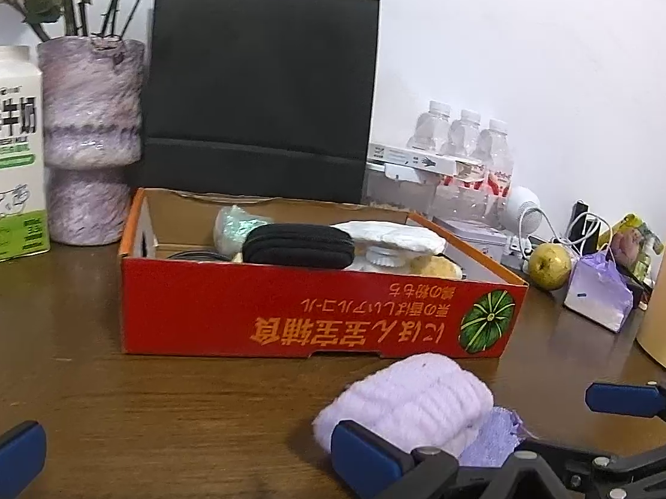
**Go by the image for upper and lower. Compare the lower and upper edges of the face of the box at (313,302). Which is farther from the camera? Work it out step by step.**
Normal (right, down, forward): (0.32, 0.39, -0.86)
Result: Lower

